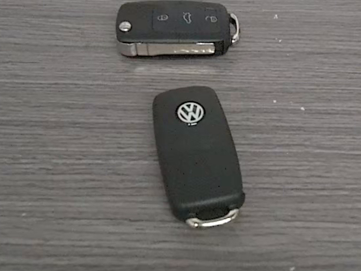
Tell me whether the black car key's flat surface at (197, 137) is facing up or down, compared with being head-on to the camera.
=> Up.
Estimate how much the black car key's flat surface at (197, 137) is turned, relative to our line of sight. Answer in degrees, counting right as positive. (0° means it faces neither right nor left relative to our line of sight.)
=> 0
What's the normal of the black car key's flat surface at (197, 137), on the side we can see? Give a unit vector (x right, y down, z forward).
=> [-0.03, -0.64, -0.77]
